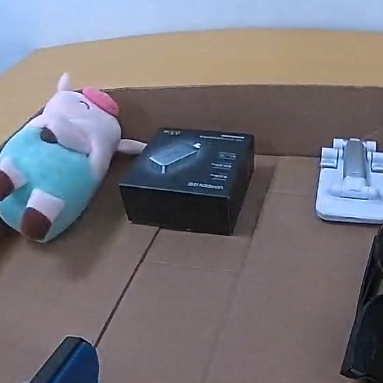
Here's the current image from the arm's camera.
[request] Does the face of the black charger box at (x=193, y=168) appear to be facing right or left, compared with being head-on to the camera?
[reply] Left.
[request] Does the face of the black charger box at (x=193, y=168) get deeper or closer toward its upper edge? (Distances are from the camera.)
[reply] Deeper.
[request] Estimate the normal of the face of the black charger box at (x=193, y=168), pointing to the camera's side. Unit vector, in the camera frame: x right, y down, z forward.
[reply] [-0.11, -0.77, -0.63]
